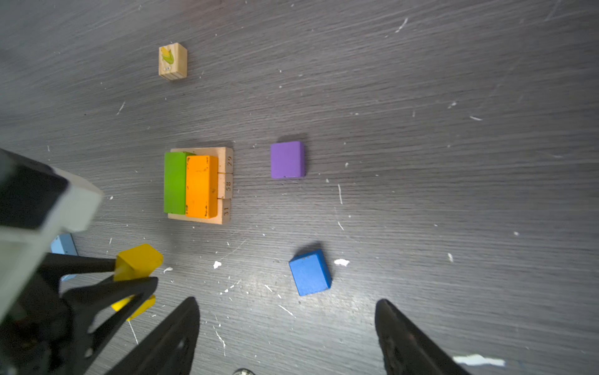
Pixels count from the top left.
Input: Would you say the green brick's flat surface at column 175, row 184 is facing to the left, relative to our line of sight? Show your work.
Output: Normal (right, down, forward): [-0.30, 0.00, -0.95]
Result: yes
